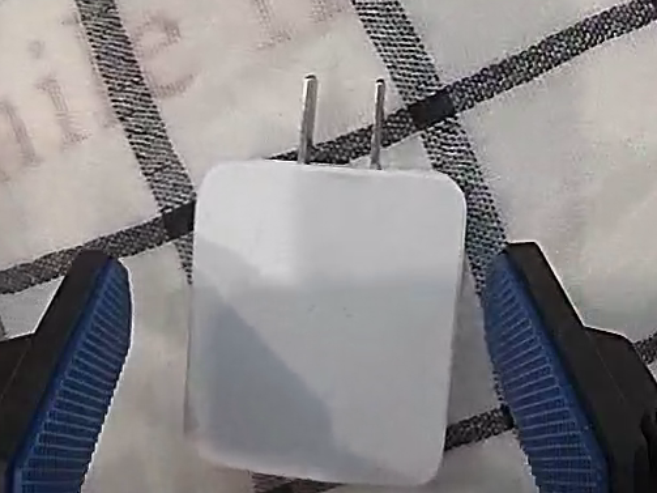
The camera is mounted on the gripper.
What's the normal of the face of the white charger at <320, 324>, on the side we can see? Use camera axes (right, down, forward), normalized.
x=-0.13, y=0.11, z=-0.98
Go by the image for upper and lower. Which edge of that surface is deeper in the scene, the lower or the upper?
lower
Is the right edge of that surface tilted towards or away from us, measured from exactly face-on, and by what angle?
towards by 8°
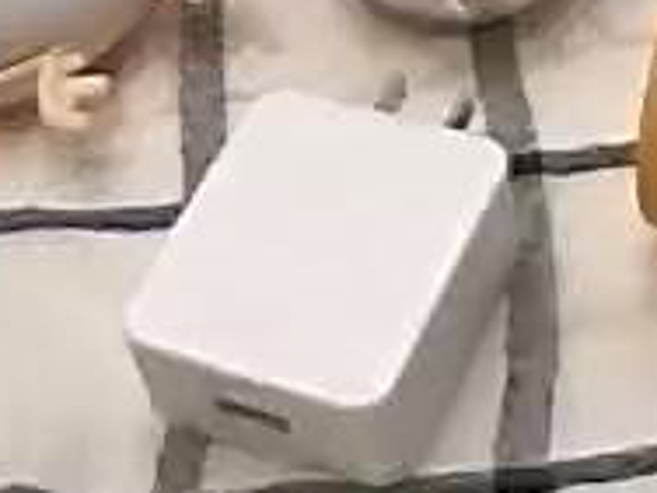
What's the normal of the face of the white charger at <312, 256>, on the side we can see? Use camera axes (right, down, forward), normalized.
x=-0.16, y=-0.61, z=-0.78
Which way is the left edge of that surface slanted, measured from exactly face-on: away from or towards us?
away
